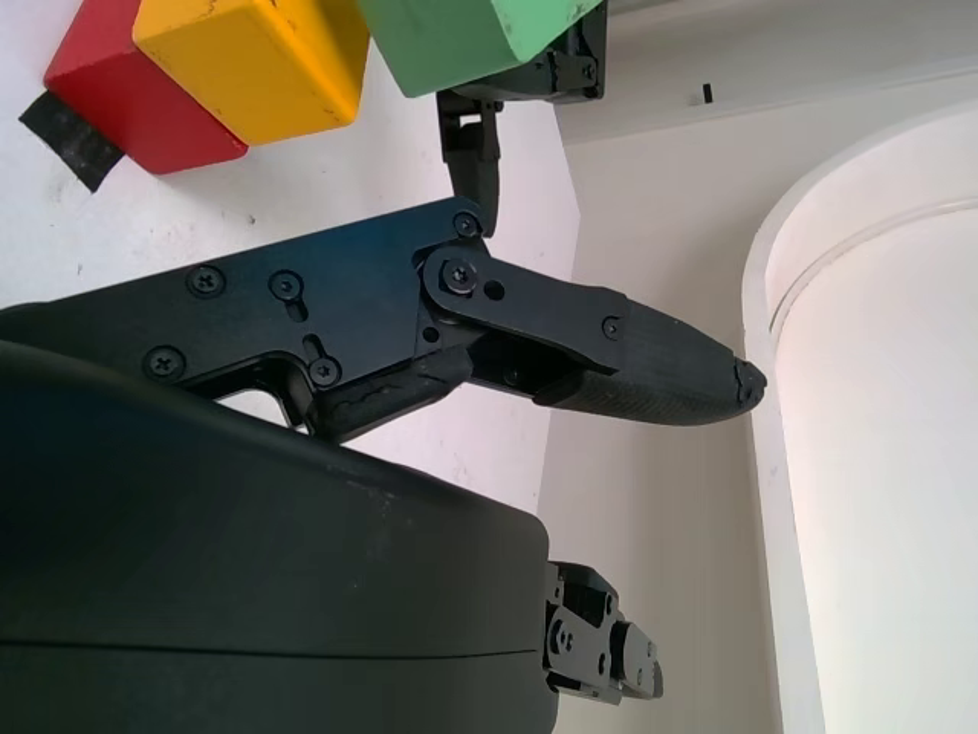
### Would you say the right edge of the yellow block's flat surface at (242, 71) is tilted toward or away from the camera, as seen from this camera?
toward

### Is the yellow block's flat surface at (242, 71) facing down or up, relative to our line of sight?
down

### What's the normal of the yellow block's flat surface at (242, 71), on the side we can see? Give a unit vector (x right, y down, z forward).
(-0.08, 0.95, -0.31)

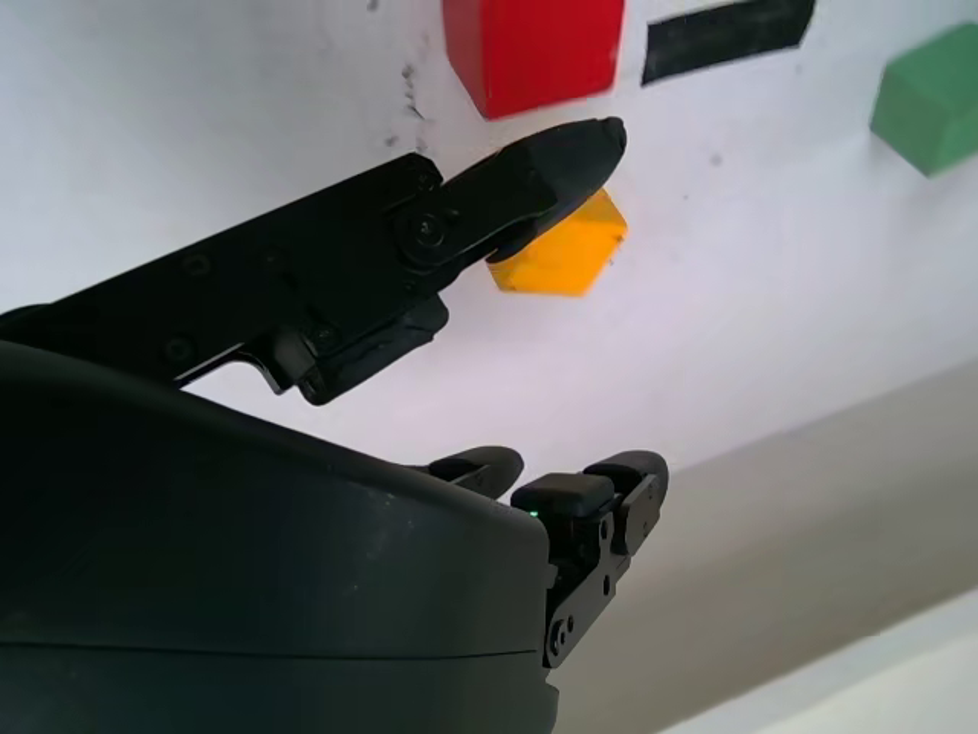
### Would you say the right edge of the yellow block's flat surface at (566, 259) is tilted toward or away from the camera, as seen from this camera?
away

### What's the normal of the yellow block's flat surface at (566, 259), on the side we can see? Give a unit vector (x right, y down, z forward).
(0.32, 0.81, -0.49)

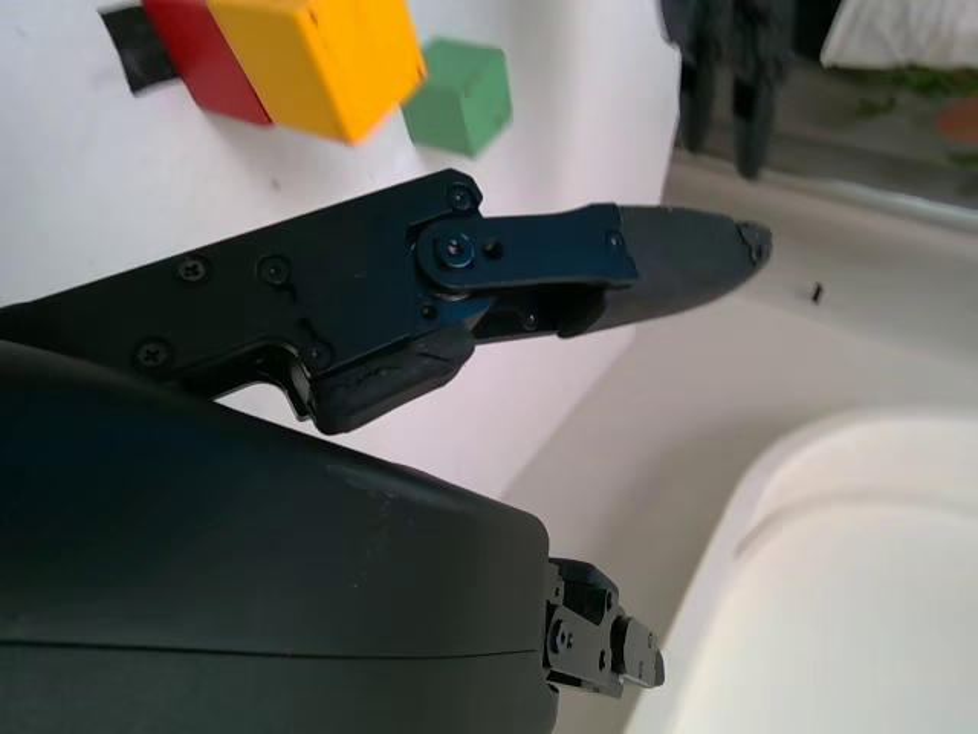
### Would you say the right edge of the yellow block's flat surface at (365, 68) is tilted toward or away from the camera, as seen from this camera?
away

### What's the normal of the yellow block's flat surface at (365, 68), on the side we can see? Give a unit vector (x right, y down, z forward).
(0.81, 0.41, -0.42)

